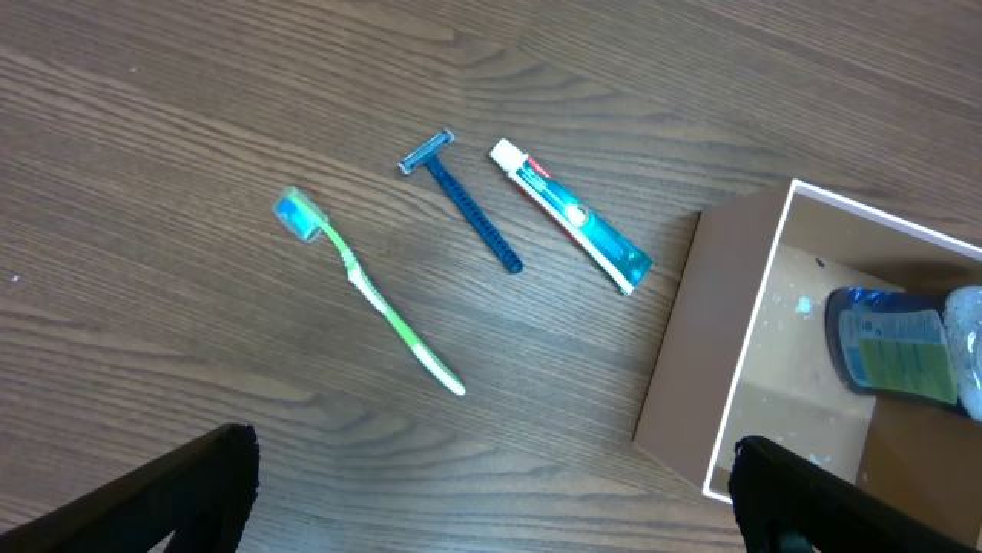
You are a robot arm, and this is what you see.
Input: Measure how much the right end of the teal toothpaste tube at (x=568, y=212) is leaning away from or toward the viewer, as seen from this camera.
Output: Away by 9 deg.
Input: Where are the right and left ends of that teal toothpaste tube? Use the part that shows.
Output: (x=641, y=280) and (x=496, y=145)
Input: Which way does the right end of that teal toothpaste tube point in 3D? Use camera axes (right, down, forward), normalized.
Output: (0.74, 0.65, 0.13)
